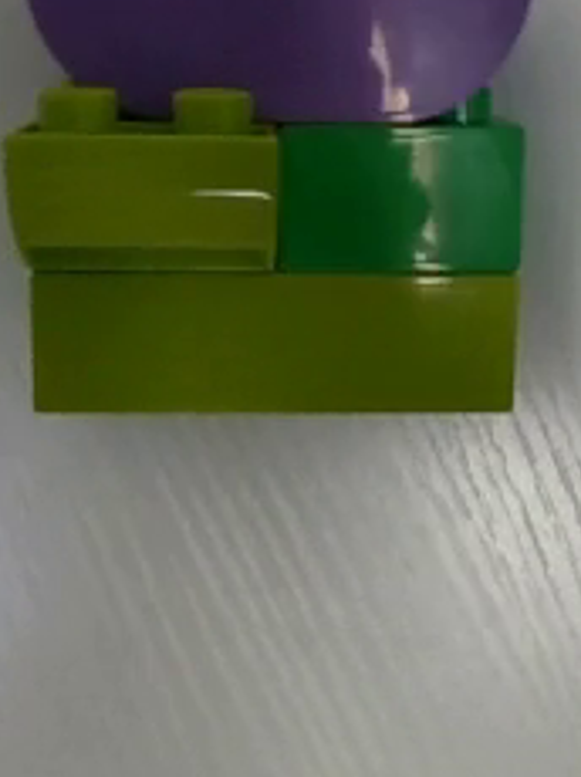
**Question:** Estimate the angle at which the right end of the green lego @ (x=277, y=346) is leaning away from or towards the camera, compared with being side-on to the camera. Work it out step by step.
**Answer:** Ends: right (x=519, y=343); left (x=31, y=349)
Axis, left to right (right, down, forward): (1.00, -0.02, 0.05)
Result: 2 degrees away

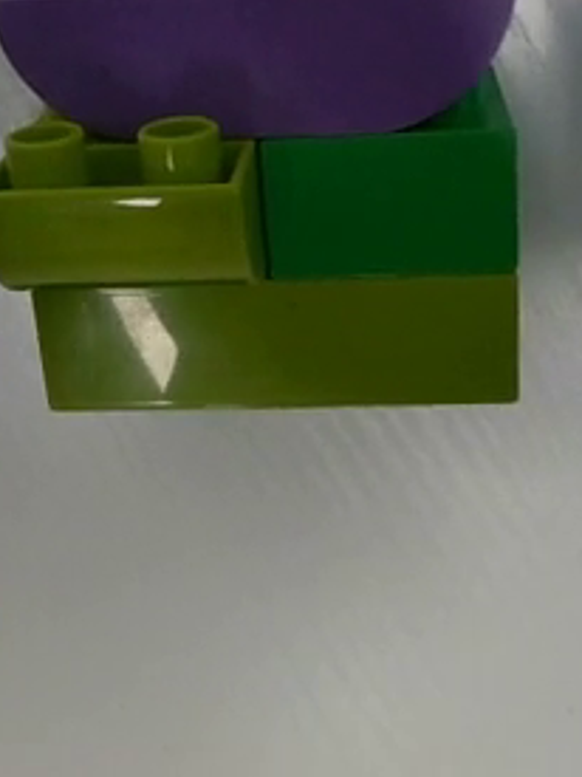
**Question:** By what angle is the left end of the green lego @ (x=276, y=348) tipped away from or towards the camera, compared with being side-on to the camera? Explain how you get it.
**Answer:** Ends: left (x=31, y=352); right (x=519, y=343)
Axis, right to left (right, down, forward): (-1.00, 0.02, 0.07)
Result: 5 degrees away

